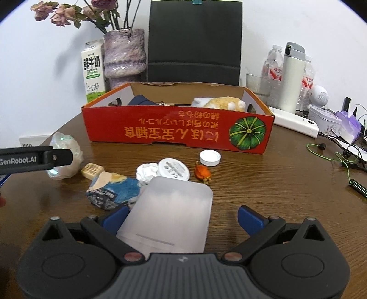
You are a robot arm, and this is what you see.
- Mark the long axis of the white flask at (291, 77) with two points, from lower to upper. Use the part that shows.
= (285, 111) and (295, 43)
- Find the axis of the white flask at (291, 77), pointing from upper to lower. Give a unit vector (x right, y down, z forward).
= [0.01, 0.85, 0.53]
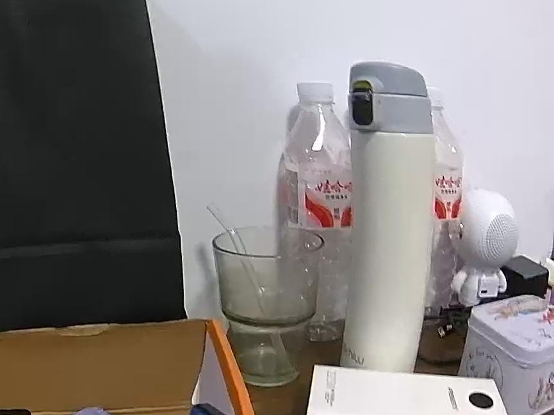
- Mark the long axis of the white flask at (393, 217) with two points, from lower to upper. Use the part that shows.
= (372, 371) and (391, 62)
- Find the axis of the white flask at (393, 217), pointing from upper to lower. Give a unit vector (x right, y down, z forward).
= [-0.01, 0.98, 0.21]
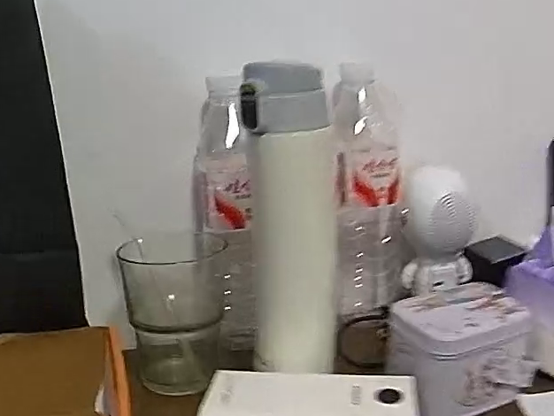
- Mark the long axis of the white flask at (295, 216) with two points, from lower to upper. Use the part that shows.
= (295, 372) and (279, 60)
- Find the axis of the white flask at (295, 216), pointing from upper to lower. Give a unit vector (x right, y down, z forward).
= [0.06, 0.97, 0.25]
